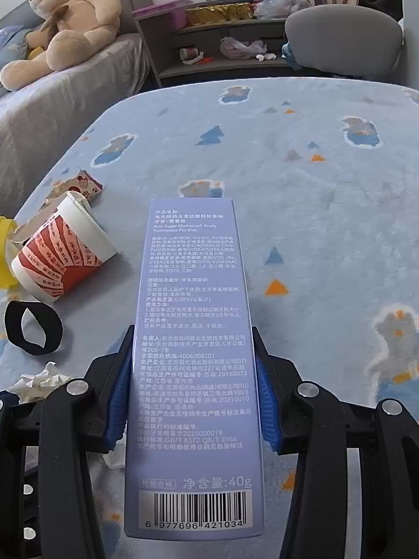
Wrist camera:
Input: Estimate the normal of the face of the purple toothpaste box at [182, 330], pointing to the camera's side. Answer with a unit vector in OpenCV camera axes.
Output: (0.05, -0.58, -0.82)
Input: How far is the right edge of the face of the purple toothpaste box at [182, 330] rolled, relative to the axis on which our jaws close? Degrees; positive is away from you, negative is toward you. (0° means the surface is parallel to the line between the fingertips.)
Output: 0
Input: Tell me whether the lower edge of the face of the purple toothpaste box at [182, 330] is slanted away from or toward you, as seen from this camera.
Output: Toward.
